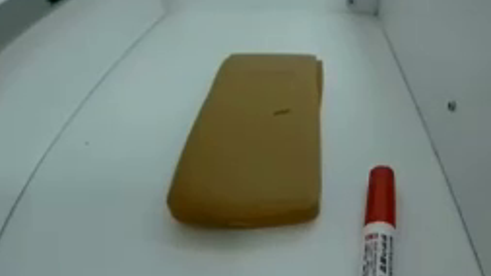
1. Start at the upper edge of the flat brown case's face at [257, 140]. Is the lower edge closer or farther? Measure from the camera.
Closer
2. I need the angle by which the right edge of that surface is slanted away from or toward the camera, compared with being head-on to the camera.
10 deg toward the camera
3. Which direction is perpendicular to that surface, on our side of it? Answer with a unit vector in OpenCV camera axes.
[-0.15, -0.72, -0.68]
